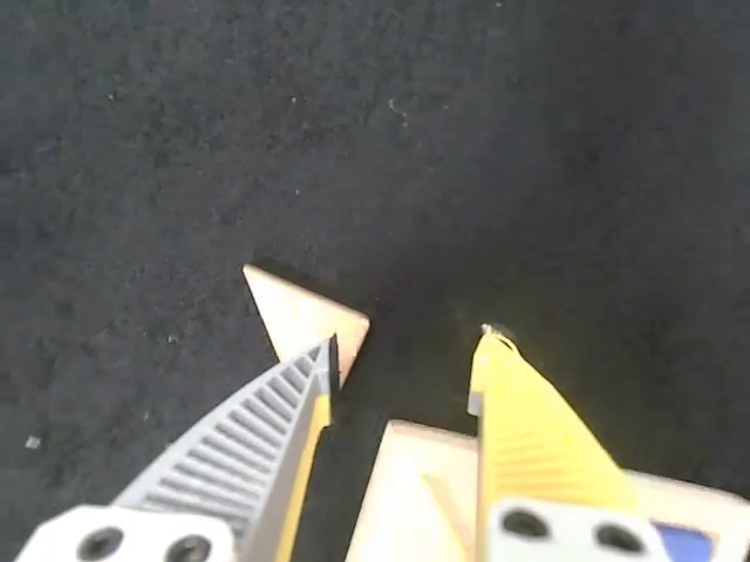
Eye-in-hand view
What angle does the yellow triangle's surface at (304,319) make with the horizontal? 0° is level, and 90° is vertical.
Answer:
6 degrees
